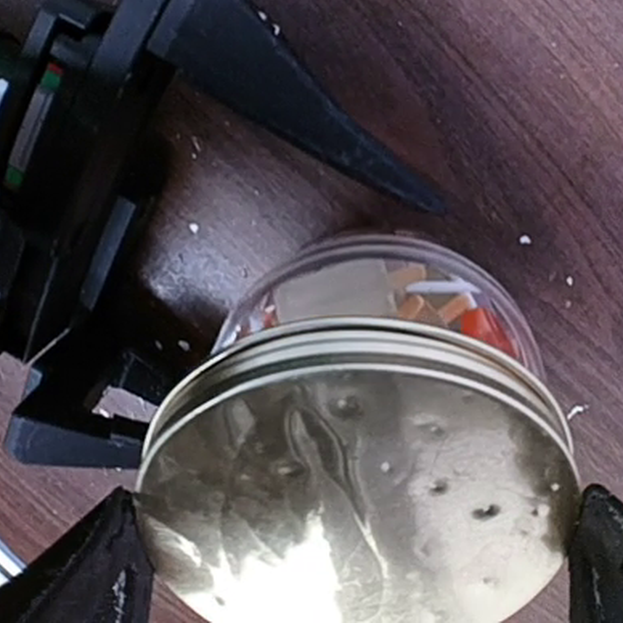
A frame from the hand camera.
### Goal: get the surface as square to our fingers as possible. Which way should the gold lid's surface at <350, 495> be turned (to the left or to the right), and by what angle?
turn it 2 degrees to the left

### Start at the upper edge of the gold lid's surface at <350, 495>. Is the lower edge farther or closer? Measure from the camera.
farther

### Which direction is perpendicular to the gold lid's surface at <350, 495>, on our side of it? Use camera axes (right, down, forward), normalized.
x=-0.05, y=0.35, z=-0.93

